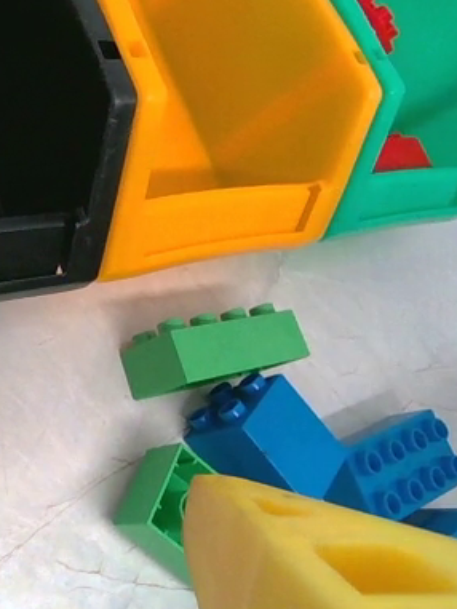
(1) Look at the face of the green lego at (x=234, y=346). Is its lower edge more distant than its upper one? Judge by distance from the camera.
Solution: No
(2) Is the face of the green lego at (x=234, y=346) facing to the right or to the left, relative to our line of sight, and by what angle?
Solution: 45 deg right
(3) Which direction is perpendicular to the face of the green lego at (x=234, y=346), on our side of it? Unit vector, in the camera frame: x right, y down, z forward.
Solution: (0.67, -0.31, -0.67)
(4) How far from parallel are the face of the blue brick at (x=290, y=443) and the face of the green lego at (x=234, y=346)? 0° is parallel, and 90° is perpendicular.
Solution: 1 deg
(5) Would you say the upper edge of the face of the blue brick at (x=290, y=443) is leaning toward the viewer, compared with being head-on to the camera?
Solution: No
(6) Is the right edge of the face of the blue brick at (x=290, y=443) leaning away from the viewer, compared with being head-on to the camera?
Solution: Yes
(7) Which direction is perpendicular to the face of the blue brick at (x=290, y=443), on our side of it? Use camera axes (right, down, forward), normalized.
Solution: (0.66, -0.33, -0.67)
